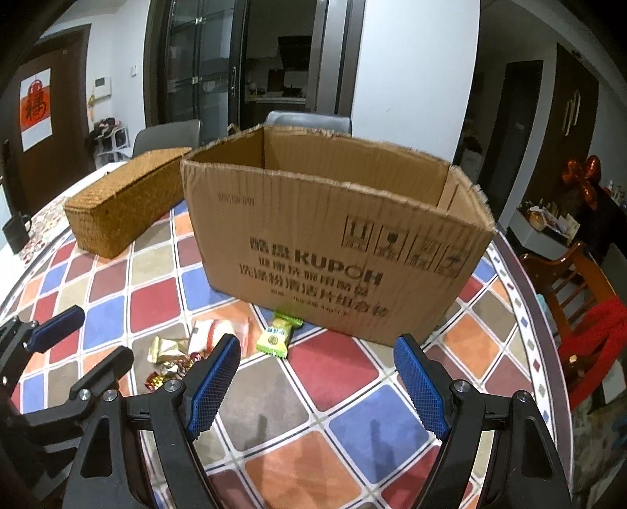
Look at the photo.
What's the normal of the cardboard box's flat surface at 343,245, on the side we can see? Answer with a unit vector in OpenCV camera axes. [-0.32, 0.61, -0.72]
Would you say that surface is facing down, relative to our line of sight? Yes
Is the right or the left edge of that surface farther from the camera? The left edge
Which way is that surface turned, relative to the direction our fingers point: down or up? Down
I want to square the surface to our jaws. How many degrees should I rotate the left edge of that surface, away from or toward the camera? Turn it toward the camera by 18 degrees
